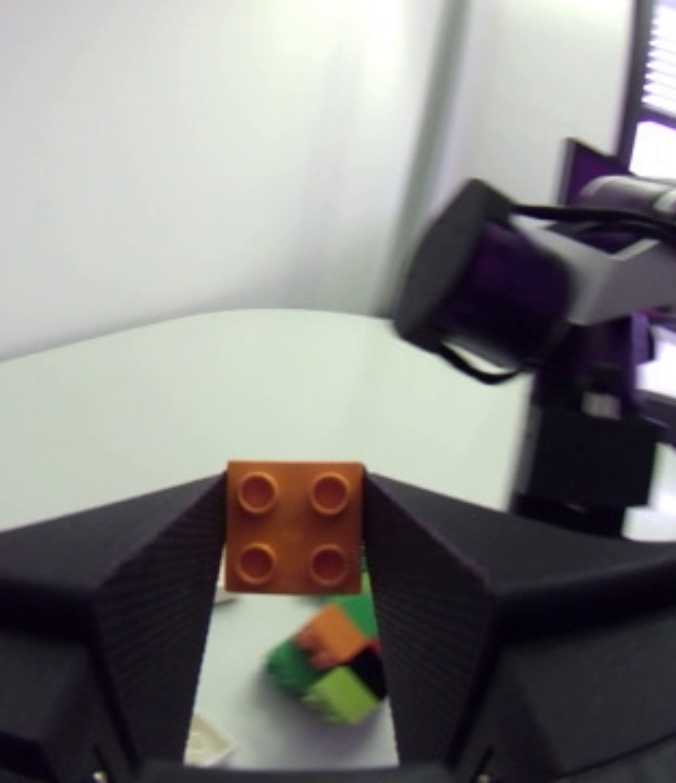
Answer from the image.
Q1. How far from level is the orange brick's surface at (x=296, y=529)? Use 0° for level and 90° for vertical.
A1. 50°.

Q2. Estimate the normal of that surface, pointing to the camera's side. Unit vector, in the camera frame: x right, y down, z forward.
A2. [-0.04, -0.28, -0.96]

